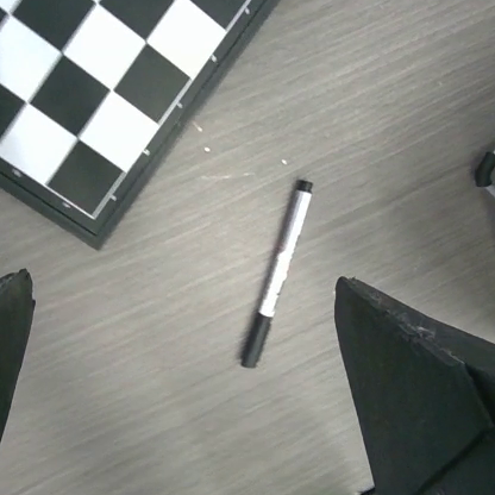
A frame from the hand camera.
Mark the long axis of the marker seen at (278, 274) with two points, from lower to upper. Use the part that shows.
(247, 368) and (308, 181)
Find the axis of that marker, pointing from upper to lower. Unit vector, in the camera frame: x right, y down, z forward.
(-0.30, 0.94, 0.14)
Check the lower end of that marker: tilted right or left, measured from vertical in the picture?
Left.
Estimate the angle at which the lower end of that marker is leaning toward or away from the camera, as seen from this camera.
Away by 10 degrees.
